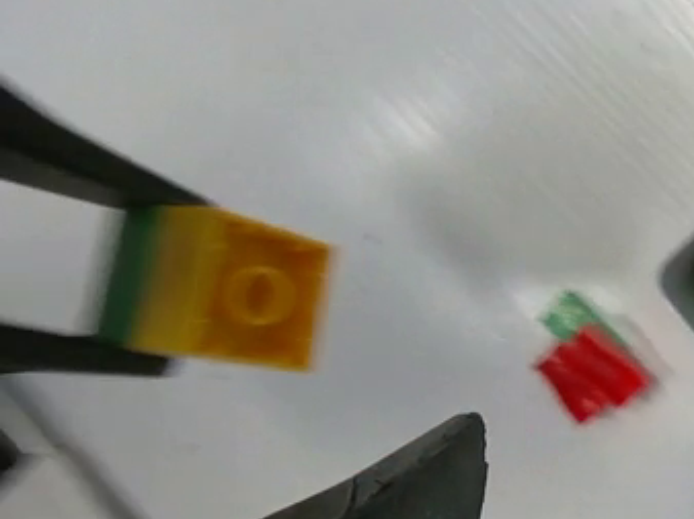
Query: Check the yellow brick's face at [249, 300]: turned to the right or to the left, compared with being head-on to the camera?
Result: To the right.
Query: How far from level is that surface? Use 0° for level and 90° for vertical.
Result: 74°.
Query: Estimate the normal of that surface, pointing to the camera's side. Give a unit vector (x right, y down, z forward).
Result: x=0.65, y=0.00, z=-0.76
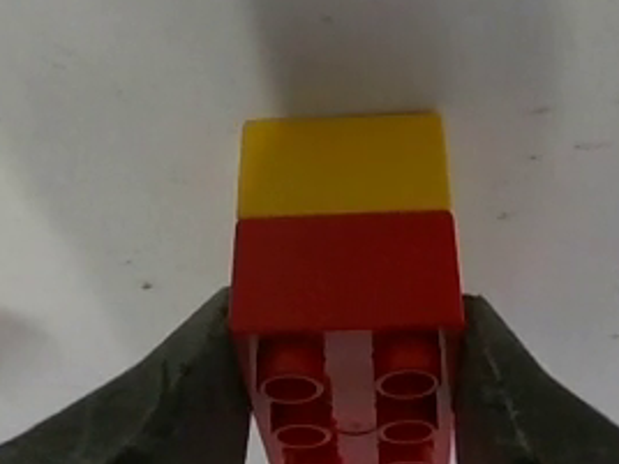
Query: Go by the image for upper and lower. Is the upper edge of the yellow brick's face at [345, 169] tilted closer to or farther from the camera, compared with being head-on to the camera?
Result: Farther from the camera.
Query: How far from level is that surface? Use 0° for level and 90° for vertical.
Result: 87°.
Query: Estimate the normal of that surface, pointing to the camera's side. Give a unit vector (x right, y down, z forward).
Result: x=-0.09, y=-0.62, z=-0.78
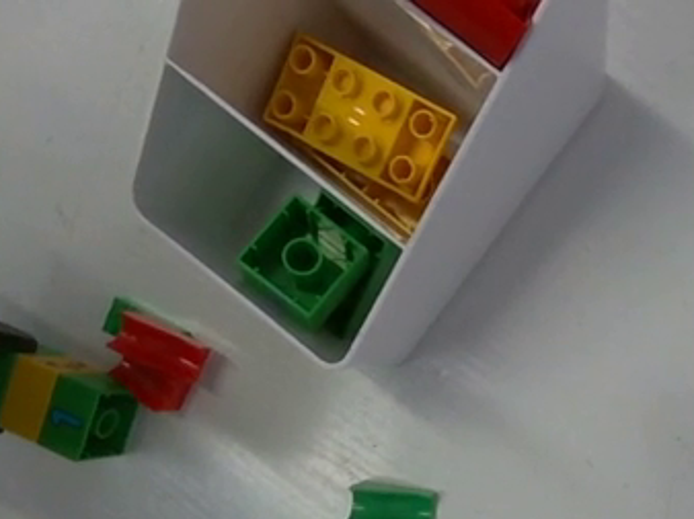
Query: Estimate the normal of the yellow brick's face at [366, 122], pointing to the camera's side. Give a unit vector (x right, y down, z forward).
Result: x=-0.35, y=-0.07, z=-0.93
